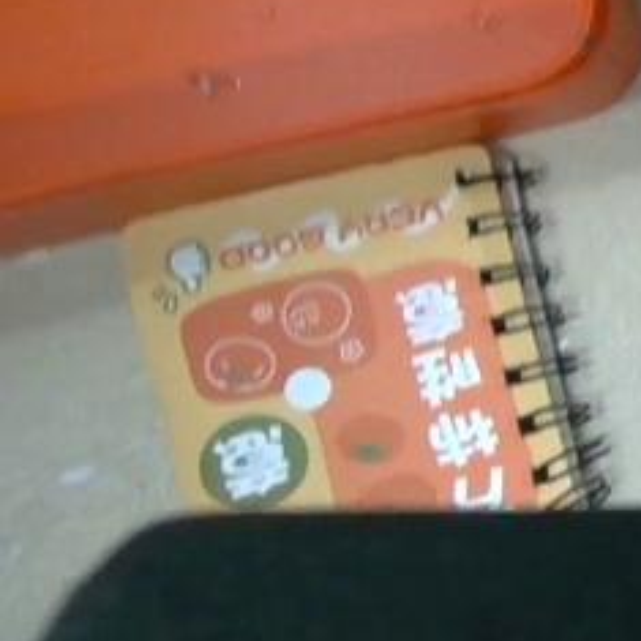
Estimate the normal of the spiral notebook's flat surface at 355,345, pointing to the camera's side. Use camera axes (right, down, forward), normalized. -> (-0.38, 0.06, -0.92)
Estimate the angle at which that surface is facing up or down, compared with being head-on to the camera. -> 5° down
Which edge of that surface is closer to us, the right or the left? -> Right
